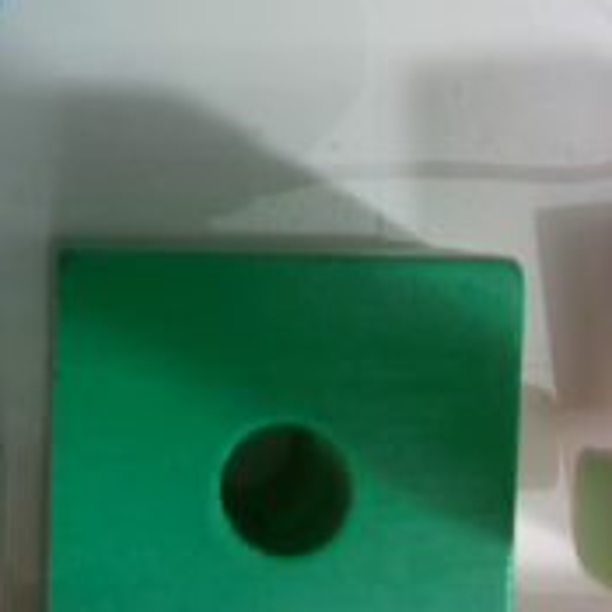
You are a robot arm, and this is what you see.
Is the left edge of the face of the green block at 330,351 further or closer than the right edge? closer
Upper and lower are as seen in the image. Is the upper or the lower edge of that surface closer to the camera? the upper edge
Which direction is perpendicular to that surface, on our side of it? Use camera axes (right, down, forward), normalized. [0.23, 0.18, -0.96]
